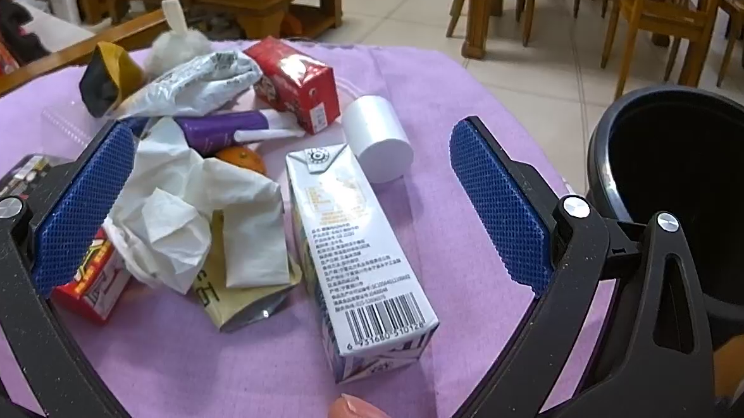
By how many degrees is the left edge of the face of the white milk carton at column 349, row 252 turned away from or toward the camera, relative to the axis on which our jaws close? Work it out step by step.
Normal (right, down, forward): [0.08, -0.63, -0.77]
Line between the fingertips: [0.98, -0.05, 0.21]
Result: 3 degrees away from the camera
